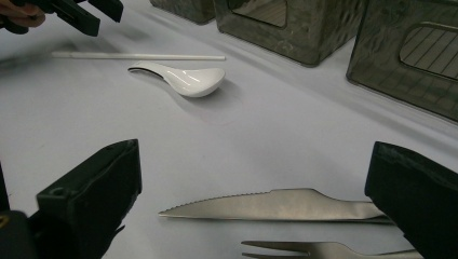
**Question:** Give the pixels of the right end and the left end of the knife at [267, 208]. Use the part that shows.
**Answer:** [389, 207] and [159, 207]

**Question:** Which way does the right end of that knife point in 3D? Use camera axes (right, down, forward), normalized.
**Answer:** x=0.99, y=-0.05, z=-0.15

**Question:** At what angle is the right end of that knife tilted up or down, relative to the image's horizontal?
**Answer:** 0°.

